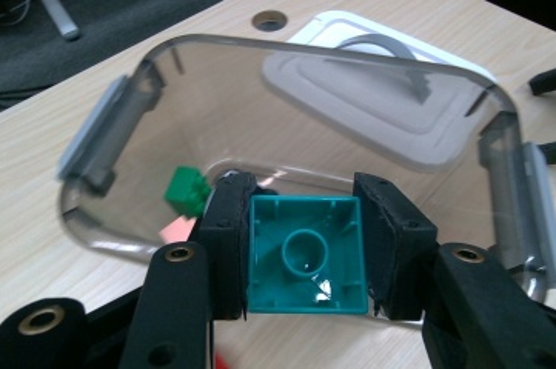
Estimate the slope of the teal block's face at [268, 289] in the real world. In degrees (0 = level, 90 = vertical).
10°.
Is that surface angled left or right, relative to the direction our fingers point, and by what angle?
Right by 1°.
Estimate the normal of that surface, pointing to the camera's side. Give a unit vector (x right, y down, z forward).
(0.03, -0.36, -0.93)
